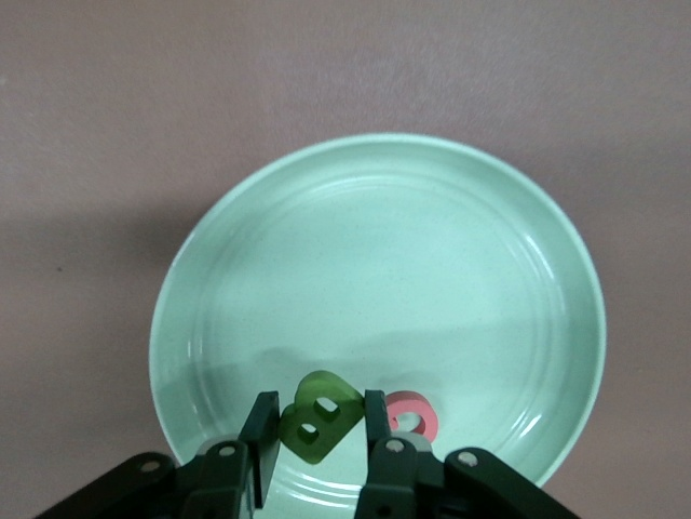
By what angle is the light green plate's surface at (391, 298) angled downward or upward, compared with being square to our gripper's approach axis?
downward by 6°
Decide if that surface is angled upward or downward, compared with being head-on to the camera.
downward
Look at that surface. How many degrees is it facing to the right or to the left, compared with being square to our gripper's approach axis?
to the right by 3°
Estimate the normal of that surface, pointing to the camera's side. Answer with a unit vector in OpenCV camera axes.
x=0.06, y=0.22, z=-0.97
